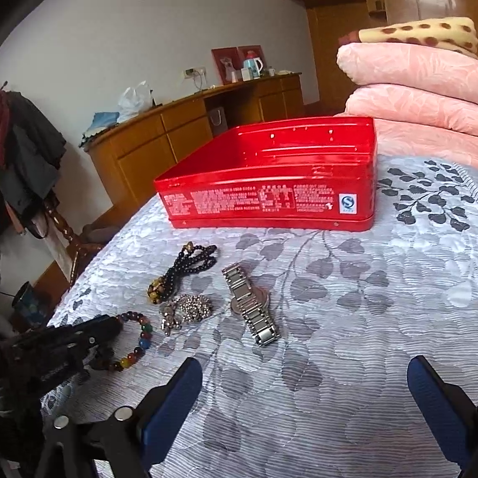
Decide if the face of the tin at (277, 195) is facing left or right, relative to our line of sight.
Left
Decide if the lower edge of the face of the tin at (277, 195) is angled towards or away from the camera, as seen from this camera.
Away
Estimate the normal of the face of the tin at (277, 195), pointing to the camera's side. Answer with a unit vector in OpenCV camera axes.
(-0.41, 0.61, -0.68)
